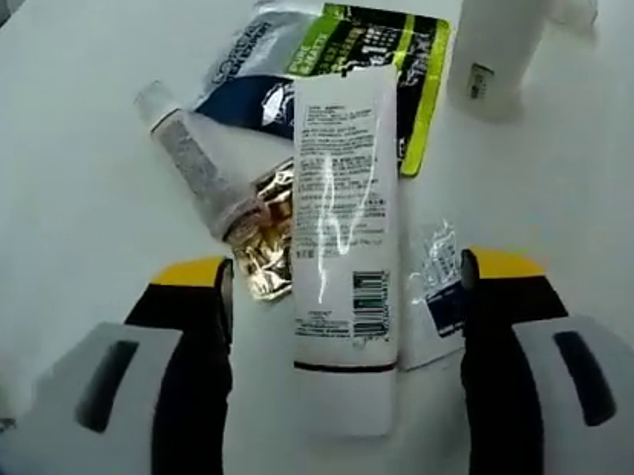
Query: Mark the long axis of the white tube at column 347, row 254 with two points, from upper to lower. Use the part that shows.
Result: column 347, row 66 and column 346, row 436
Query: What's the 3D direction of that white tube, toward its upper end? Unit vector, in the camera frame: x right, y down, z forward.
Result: [0.04, -0.97, 0.25]
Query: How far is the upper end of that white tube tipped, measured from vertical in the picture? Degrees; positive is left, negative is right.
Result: 0
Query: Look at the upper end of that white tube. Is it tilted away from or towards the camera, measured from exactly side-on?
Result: Away
